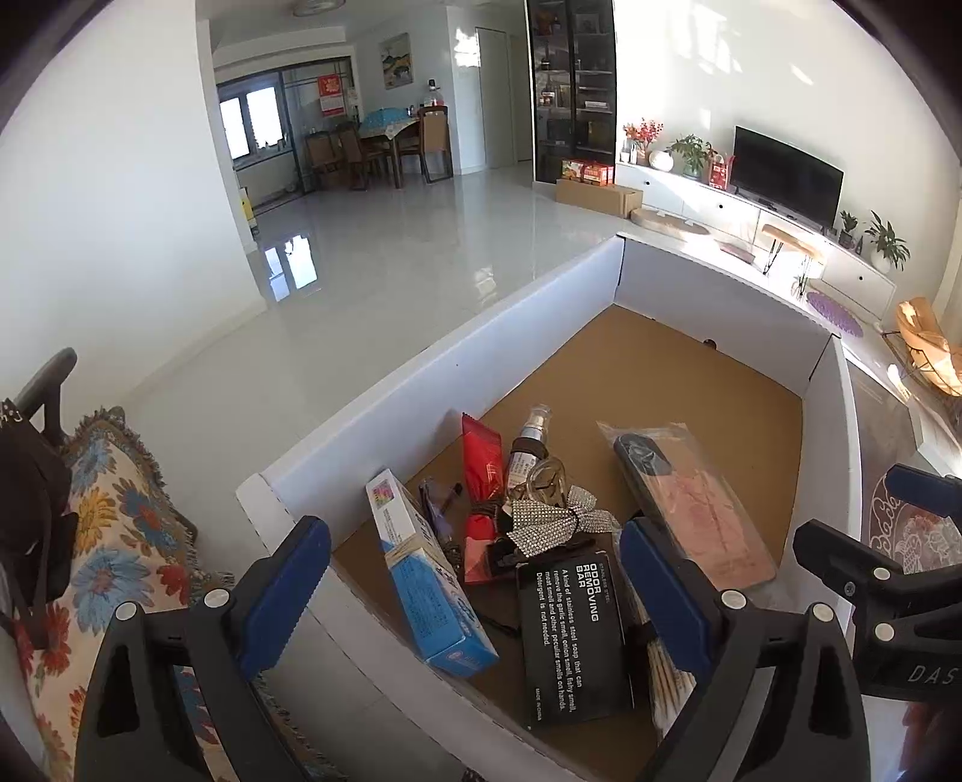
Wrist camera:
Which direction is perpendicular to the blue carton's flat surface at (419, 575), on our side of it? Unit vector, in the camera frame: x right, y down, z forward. [-0.41, -0.75, -0.52]
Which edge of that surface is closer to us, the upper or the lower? lower
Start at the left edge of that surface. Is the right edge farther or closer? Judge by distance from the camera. closer
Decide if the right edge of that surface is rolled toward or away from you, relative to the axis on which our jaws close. toward
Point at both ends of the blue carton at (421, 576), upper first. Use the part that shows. (379, 471) and (468, 677)
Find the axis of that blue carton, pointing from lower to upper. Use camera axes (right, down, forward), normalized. [-0.42, -0.37, 0.83]
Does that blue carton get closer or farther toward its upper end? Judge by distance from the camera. farther
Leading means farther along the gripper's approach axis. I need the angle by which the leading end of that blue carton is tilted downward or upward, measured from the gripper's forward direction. up by 13°
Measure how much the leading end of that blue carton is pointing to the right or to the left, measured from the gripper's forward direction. left by 23°
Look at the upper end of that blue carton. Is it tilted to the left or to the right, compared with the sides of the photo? left
